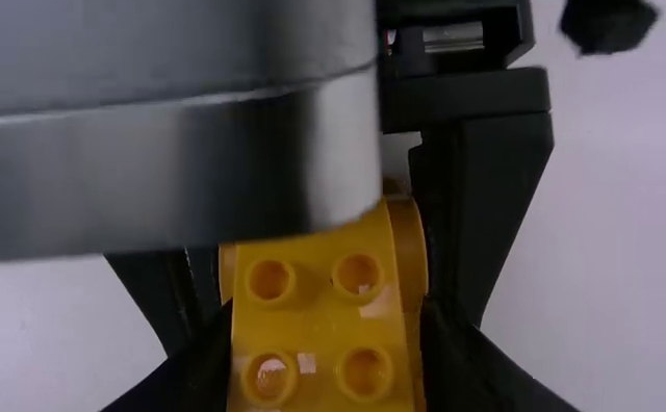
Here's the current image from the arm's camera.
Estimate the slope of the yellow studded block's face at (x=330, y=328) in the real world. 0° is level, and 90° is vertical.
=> 6 degrees.
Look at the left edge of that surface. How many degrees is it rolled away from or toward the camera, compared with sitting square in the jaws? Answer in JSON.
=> {"direction": "toward", "degrees": 3}
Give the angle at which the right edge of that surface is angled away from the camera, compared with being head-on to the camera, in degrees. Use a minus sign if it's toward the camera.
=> 1
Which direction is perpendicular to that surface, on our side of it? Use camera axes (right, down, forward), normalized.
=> [0.03, -0.33, -0.94]
